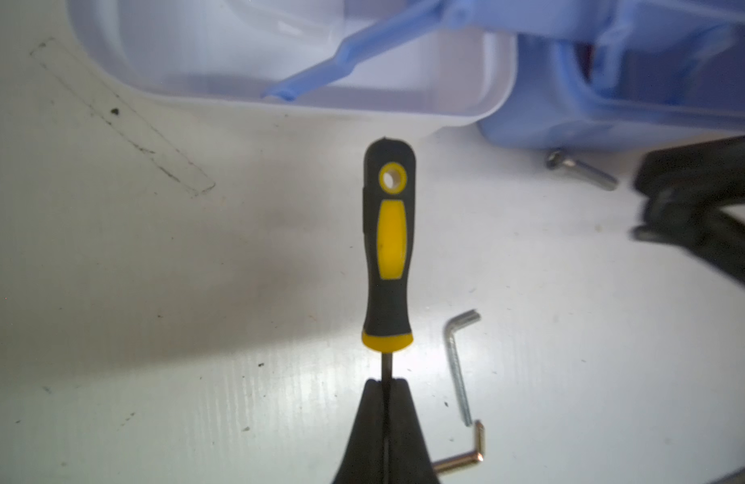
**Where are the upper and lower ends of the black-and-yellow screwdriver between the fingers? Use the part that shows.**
388,138 and 387,385

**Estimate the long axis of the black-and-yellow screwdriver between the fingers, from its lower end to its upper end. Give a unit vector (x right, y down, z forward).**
(0.00, -0.99, -0.12)

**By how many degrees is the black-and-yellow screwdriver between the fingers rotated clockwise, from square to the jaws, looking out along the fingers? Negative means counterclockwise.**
0

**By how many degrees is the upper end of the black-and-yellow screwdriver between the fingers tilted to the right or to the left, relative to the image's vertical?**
0 degrees

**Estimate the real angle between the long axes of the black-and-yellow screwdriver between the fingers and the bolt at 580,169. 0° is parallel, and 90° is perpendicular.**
74 degrees

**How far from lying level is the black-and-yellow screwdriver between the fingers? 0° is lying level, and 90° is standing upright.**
6 degrees

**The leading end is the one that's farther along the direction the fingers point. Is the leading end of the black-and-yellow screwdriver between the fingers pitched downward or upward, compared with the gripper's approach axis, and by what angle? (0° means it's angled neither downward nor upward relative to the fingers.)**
up by 70 degrees

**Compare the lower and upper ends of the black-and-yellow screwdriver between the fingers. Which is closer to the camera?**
upper

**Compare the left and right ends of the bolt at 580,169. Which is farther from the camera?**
right

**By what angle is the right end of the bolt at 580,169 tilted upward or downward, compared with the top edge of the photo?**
down by 24 degrees

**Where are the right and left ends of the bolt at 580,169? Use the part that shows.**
617,186 and 547,154

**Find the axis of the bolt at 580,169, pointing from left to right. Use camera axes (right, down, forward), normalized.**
(0.94, 0.24, 0.22)

